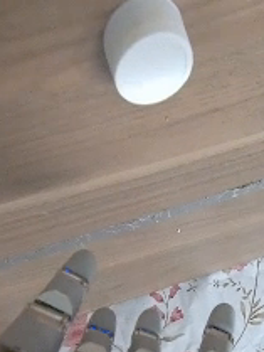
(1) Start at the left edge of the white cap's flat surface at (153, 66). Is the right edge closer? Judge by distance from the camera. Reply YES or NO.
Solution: NO
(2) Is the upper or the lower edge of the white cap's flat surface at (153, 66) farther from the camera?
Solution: the lower edge
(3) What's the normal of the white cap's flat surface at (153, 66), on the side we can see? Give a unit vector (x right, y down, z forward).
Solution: (0.23, 0.75, -0.63)
